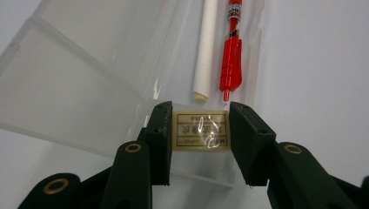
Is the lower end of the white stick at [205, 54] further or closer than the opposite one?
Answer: closer
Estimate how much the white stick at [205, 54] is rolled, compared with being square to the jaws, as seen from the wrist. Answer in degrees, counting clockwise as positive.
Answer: 11
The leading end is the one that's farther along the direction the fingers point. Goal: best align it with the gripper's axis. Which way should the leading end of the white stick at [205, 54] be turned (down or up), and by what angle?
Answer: turn it down by 50°
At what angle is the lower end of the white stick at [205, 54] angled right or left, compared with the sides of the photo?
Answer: left by 7°
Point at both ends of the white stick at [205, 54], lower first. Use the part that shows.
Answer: [199, 101] and [211, 0]
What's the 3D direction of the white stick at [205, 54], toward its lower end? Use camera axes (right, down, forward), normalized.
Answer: (-0.14, 0.92, -0.38)
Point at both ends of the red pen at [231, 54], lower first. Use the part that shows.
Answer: [228, 101] and [235, 0]
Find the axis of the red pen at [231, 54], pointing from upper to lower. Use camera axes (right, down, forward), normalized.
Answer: (-0.14, 0.93, -0.35)
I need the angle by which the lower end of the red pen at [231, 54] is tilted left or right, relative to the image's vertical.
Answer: left by 4°
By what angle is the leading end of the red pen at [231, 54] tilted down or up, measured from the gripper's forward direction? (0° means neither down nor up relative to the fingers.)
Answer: up by 52°
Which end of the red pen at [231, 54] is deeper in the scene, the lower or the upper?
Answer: the upper end
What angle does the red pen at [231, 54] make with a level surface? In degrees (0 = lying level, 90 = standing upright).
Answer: 1°
